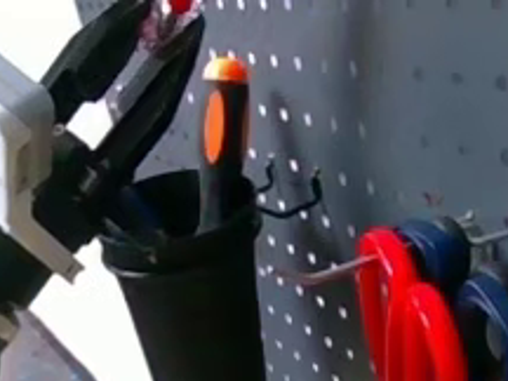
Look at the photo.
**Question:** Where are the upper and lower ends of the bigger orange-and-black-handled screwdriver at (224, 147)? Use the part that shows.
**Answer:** (230, 57) and (219, 231)

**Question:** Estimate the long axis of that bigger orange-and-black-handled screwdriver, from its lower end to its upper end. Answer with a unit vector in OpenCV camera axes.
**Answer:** [0.08, -0.99, -0.08]

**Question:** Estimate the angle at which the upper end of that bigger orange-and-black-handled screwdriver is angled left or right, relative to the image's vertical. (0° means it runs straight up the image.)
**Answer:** 4° right

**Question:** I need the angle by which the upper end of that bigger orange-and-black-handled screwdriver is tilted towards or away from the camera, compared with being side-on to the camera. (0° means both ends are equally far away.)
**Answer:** 3° towards

